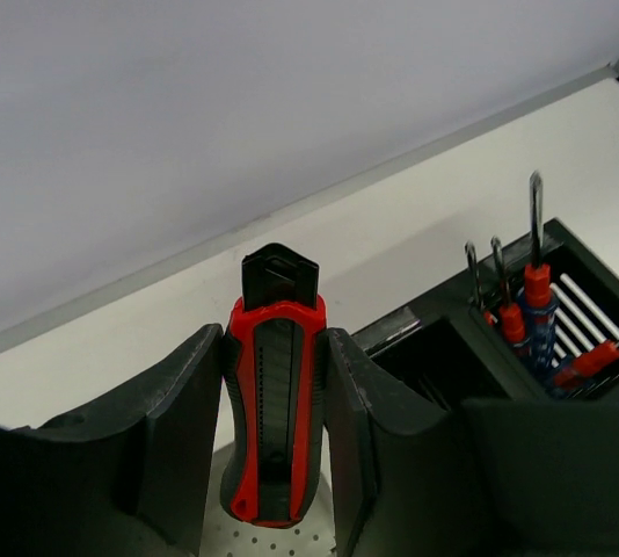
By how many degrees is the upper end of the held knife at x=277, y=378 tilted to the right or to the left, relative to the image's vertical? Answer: To the right by 1°.
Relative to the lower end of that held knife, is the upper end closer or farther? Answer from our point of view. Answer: Closer.
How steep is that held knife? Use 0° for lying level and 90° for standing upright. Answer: 61°.
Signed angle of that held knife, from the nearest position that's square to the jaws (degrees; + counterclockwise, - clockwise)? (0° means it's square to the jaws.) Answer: -1
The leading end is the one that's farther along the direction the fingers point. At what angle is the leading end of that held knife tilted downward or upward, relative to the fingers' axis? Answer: Upward by 72°.
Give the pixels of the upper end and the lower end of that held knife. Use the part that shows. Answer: x=278, y=243 and x=275, y=528
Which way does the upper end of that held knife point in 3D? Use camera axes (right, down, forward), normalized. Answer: (0.05, -0.85, -0.53)
